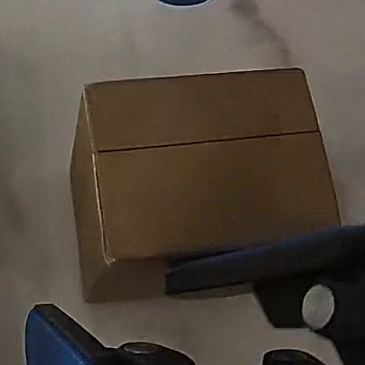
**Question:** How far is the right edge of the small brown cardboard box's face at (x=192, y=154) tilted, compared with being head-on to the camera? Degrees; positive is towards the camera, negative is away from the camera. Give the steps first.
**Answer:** Normal (right, down, forward): x=0.18, y=-0.31, z=-0.93
Result: -12

